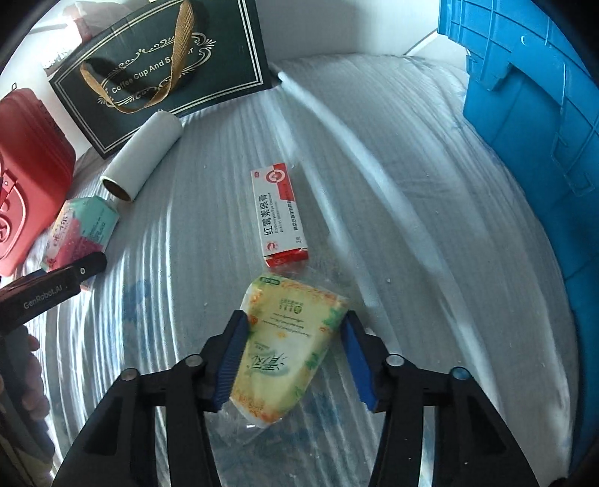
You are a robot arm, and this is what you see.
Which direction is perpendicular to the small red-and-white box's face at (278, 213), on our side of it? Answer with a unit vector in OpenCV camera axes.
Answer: x=-0.08, y=-0.45, z=-0.89
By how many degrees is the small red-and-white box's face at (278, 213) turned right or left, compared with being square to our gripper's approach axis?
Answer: 8° left
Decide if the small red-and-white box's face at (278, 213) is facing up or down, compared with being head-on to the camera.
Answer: up
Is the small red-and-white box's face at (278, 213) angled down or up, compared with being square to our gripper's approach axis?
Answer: up
